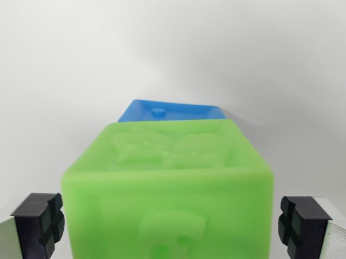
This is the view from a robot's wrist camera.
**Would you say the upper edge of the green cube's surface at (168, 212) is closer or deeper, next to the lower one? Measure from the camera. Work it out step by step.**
Normal (right, down, forward): x=0.05, y=0.27, z=-0.96
Result: closer

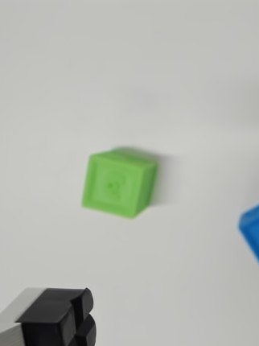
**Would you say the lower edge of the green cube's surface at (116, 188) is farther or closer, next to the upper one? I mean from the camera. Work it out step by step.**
Normal (right, down, forward): x=-0.32, y=0.15, z=-0.94
Result: farther

